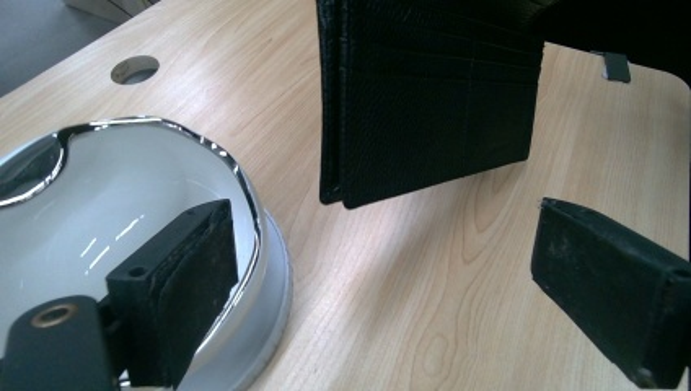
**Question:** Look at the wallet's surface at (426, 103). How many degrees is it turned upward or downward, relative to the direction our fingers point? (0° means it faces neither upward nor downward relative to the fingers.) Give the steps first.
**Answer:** Normal (right, down, forward): x=0.67, y=0.22, z=-0.71
Fingers: x=0.00, y=-0.30, z=0.95
Result: 0°

